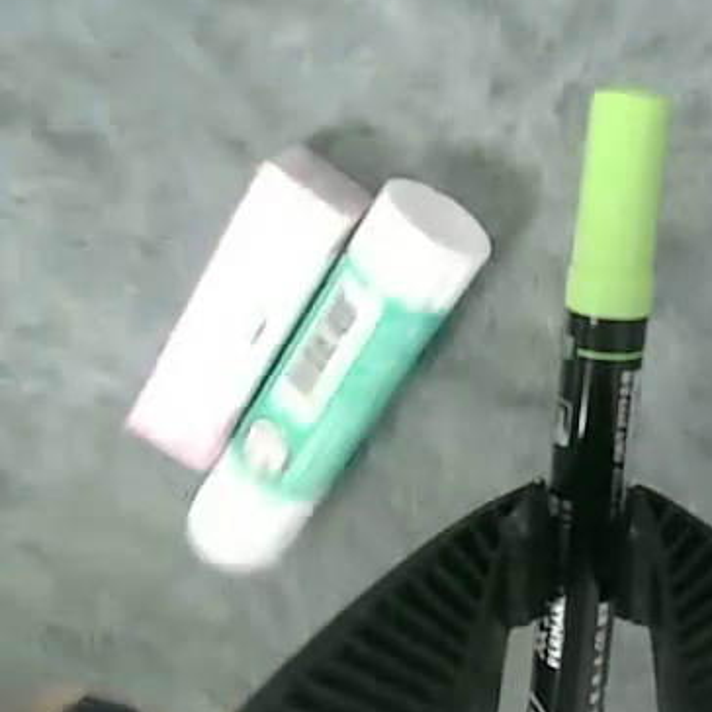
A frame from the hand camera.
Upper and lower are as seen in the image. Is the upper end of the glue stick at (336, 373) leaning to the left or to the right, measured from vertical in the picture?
right
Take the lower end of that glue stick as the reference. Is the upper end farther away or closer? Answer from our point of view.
closer
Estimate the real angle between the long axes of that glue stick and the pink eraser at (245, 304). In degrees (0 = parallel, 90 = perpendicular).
2 degrees
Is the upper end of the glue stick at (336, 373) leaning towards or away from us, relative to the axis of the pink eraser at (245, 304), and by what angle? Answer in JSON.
{"direction": "none", "degrees": 0}
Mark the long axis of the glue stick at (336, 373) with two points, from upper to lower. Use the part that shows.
(441, 193) and (222, 567)
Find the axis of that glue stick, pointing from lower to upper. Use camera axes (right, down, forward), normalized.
x=0.42, y=-0.75, z=-0.51
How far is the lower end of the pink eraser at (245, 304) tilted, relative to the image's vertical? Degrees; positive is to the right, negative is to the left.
-30
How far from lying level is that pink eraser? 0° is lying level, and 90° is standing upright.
1 degree
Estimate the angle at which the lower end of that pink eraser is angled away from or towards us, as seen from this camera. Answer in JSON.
{"direction": "away", "degrees": 32}
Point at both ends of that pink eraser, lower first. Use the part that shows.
(158, 454) and (327, 162)
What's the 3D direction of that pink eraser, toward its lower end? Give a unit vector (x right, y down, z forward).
x=-0.45, y=0.73, z=0.51
